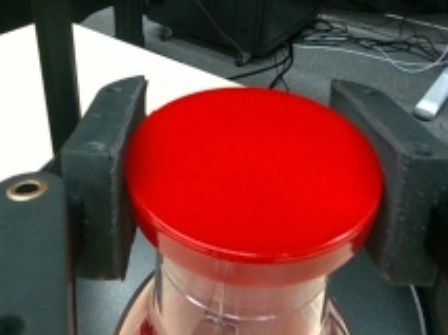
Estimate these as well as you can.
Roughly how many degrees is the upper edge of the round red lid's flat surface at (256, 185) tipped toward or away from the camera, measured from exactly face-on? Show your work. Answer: Normal (right, down, forward): [0.05, -0.75, -0.66]
Result: Away by 47 deg
